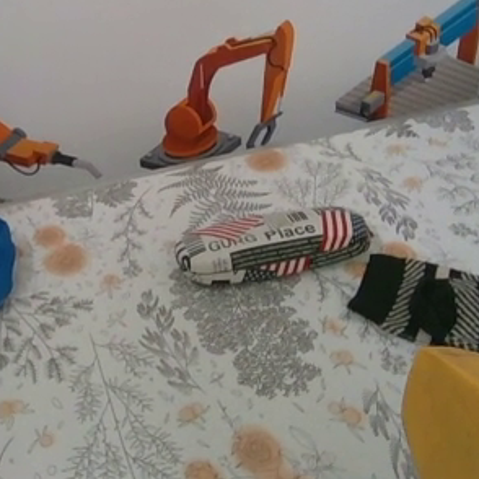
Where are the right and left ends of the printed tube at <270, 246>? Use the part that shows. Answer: <370, 229> and <177, 262>
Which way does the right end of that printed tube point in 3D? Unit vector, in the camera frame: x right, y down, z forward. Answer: x=0.97, y=-0.18, z=0.17
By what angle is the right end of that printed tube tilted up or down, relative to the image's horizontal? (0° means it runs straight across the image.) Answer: up by 10°
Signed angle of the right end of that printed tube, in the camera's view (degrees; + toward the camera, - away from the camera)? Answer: -12
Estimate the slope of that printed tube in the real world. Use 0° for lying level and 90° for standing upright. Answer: 0°
